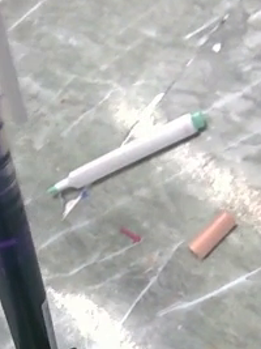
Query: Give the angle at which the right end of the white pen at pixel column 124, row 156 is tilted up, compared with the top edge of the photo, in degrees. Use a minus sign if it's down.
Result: 26
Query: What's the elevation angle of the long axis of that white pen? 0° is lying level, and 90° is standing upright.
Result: 1 degree
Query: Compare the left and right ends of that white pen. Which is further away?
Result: The left end
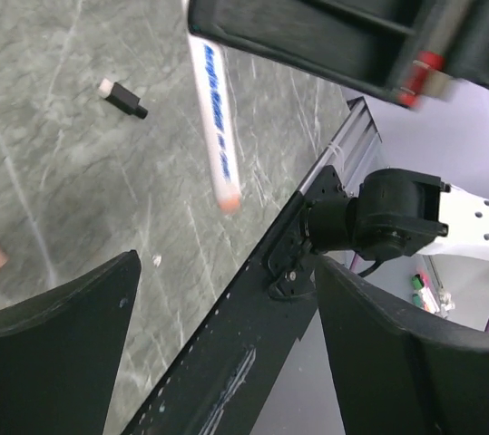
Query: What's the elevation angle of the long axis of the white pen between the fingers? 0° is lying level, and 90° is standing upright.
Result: 20 degrees
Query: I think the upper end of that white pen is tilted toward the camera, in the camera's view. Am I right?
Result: Yes
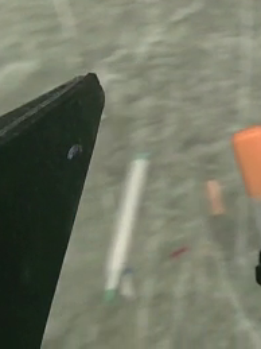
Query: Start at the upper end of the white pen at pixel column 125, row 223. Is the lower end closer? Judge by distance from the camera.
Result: Yes
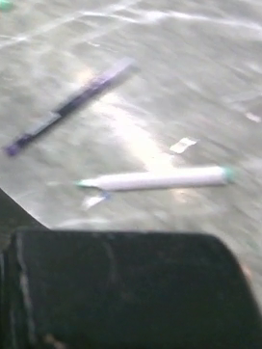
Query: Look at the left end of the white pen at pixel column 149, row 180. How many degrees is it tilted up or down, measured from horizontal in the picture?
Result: 4 degrees down
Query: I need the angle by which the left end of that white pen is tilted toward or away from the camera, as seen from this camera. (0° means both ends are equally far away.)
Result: 0 degrees
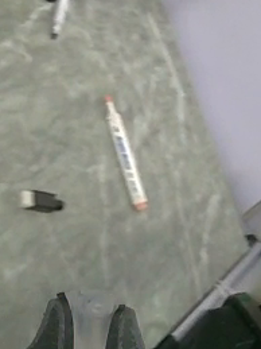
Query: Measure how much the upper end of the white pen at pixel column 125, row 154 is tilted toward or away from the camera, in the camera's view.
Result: 7 degrees away from the camera
